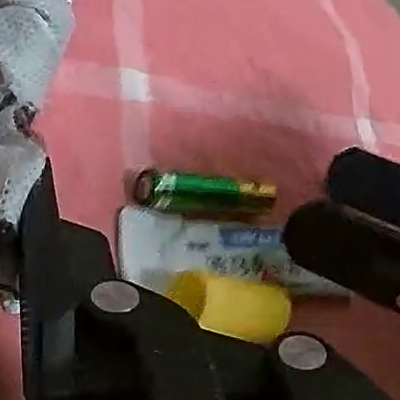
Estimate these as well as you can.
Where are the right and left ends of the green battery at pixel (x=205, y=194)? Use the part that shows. (x=276, y=200) and (x=133, y=187)
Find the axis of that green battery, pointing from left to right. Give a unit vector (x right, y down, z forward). (0.81, 0.09, 0.58)
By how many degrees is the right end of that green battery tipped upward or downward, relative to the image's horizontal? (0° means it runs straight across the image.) 5 deg down
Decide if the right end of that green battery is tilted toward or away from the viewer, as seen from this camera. away
